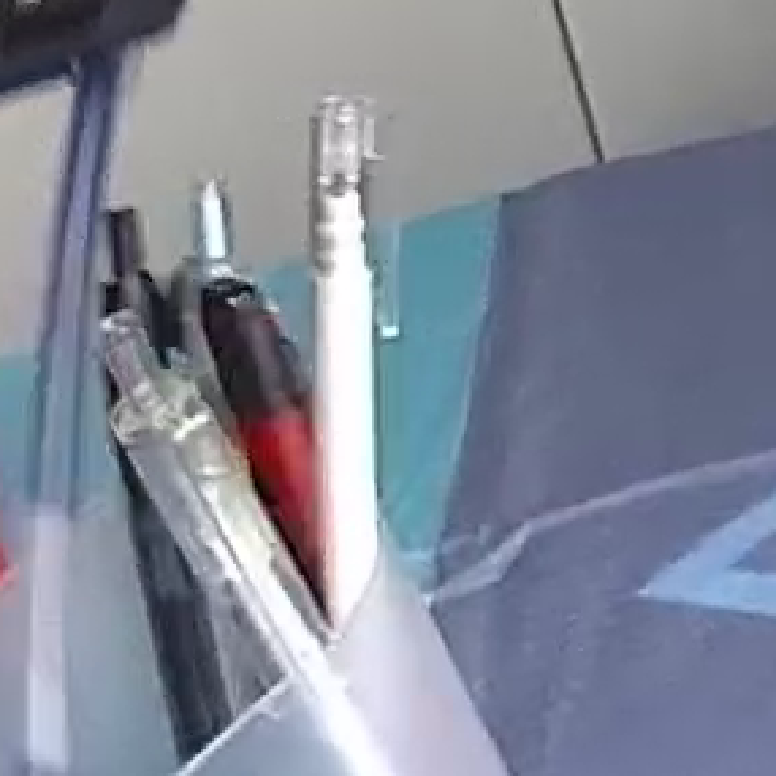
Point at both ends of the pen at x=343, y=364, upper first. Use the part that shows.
x=345, y=99 and x=357, y=629

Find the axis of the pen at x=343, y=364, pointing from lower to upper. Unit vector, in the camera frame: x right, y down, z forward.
(-0.03, -0.91, -0.41)

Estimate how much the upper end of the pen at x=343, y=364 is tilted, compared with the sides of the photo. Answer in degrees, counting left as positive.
1

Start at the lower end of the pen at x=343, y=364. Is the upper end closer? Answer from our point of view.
yep

